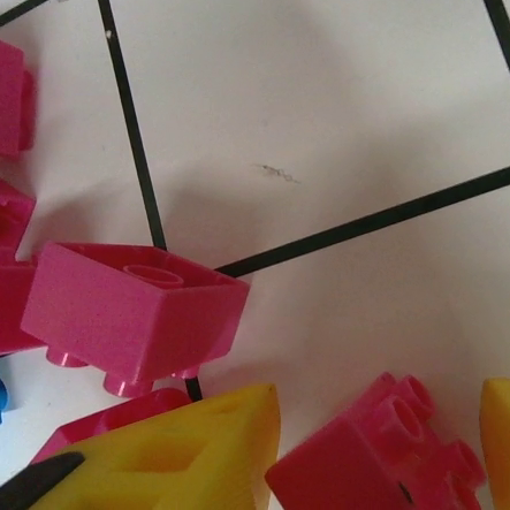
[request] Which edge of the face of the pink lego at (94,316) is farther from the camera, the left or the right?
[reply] Left.
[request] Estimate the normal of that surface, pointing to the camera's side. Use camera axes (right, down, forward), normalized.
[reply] [-0.45, -0.02, -0.89]
